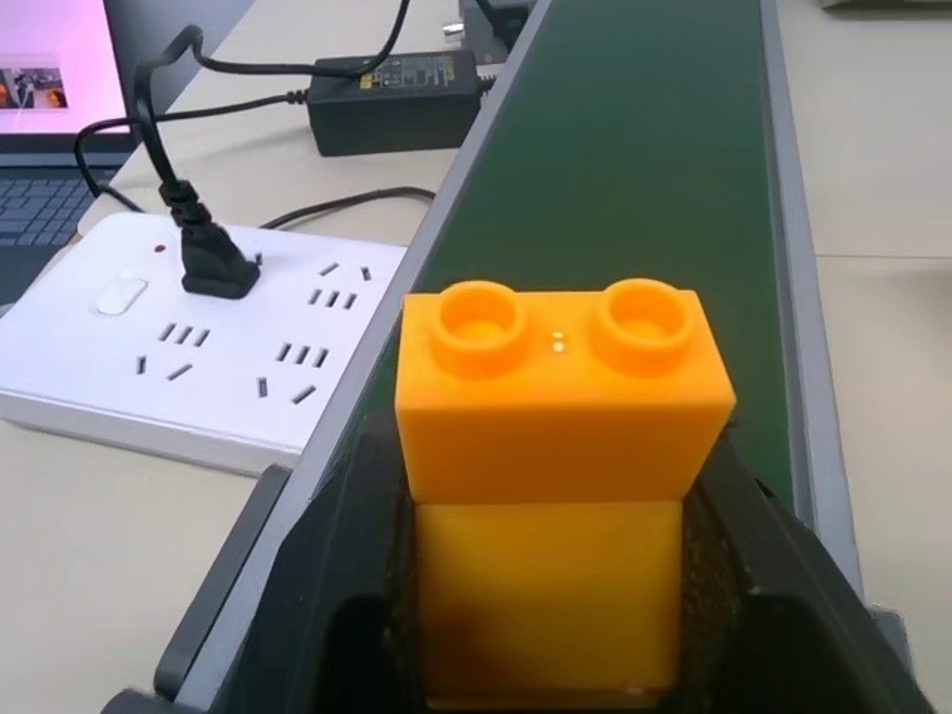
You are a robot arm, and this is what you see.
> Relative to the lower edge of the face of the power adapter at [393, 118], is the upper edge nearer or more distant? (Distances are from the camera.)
Nearer.
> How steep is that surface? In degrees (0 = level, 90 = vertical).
87 deg.
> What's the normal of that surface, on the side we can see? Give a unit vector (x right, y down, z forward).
[0.06, 0.73, -0.68]
